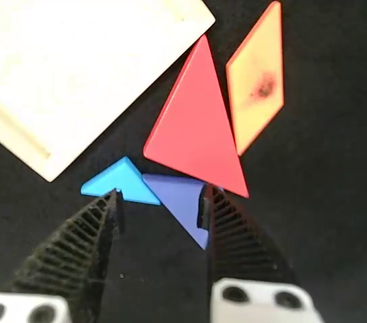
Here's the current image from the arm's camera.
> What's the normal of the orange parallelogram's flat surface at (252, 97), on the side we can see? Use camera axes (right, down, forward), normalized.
[-0.02, 0.49, -0.87]
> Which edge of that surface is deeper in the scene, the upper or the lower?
Lower.
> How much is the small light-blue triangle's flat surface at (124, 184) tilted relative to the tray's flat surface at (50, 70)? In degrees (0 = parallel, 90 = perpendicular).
5 degrees.
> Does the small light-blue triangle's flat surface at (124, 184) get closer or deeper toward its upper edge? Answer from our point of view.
Closer.
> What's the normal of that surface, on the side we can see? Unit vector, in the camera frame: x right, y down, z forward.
[0.11, 0.50, -0.86]
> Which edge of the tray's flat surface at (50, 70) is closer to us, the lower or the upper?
Upper.
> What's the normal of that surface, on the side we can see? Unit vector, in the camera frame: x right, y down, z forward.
[0.10, 0.43, -0.90]
